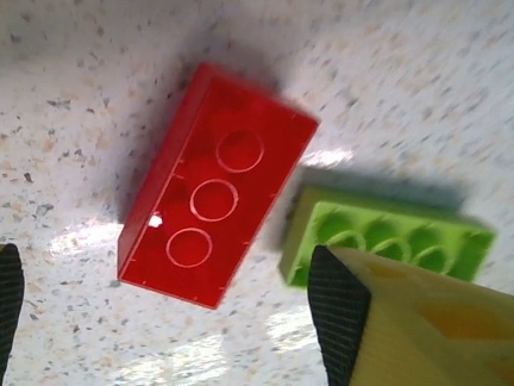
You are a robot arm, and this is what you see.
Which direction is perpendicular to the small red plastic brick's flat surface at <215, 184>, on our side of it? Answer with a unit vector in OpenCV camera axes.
x=0.28, y=0.44, z=-0.85
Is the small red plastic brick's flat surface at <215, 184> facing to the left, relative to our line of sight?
no
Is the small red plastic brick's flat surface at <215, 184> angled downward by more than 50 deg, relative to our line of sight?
no
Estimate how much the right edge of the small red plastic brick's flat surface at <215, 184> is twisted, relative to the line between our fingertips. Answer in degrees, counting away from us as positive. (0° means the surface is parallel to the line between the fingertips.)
7
